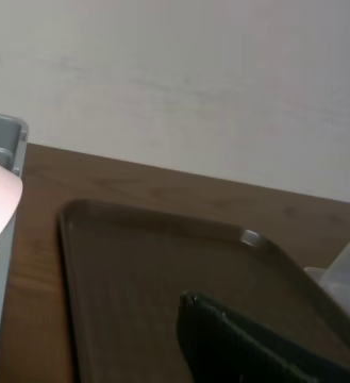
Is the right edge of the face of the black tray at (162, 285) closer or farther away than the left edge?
farther away
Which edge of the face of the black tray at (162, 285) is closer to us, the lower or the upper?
the lower edge
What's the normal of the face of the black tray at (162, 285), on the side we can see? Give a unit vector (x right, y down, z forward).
(0.39, -0.83, -0.40)
